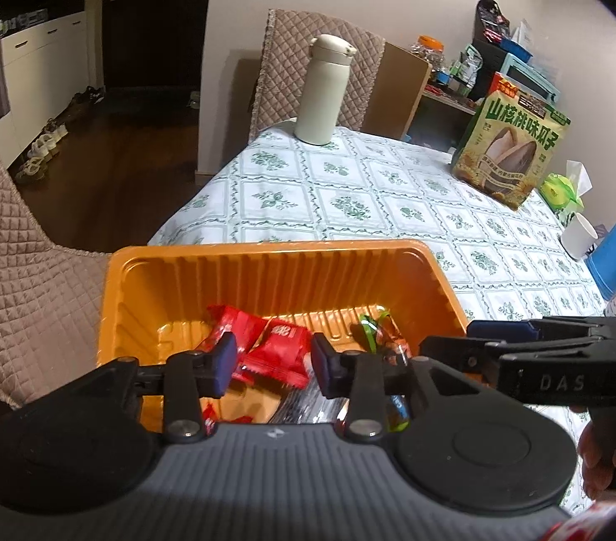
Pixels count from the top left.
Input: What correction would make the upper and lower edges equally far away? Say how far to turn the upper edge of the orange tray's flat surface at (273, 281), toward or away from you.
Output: Turn it 40 deg away from me.
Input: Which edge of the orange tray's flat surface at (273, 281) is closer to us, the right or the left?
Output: Left.
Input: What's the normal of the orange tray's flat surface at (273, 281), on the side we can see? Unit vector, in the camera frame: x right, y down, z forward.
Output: (0.31, 0.60, -0.74)
